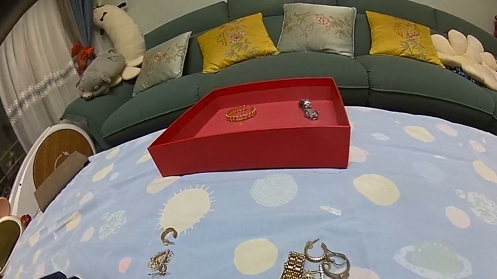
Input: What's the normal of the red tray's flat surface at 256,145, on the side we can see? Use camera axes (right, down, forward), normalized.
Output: (-0.24, 0.48, -0.84)
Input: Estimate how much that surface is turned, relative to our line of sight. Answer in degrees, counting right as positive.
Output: -14
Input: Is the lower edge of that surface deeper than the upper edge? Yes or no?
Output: Yes
